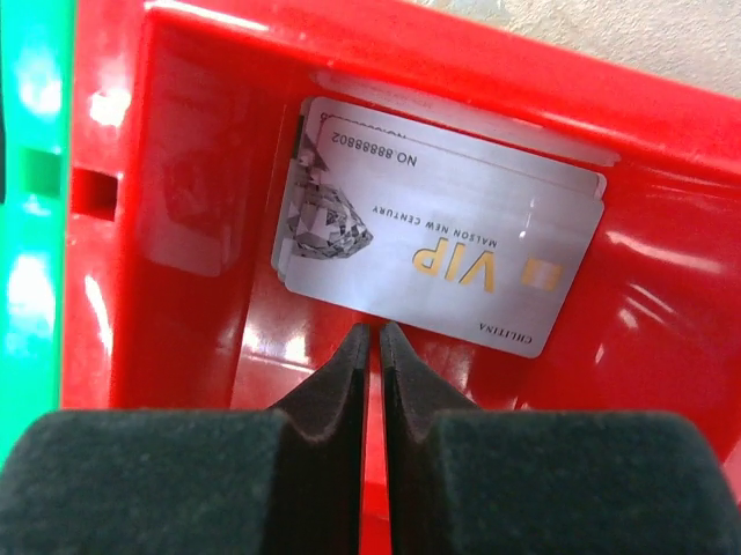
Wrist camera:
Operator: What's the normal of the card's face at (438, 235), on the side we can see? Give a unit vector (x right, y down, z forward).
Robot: [-0.07, 0.33, -0.94]
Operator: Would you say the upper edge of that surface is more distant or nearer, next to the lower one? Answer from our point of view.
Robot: nearer
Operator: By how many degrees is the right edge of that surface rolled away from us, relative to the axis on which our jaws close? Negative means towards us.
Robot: -3
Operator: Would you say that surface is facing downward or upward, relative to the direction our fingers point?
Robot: up
